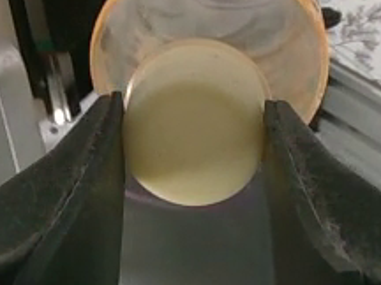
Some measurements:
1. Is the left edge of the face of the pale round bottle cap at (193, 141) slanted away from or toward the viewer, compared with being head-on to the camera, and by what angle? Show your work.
Normal (right, down, forward): (0.03, 0.37, -0.93)
Result: 2 deg toward
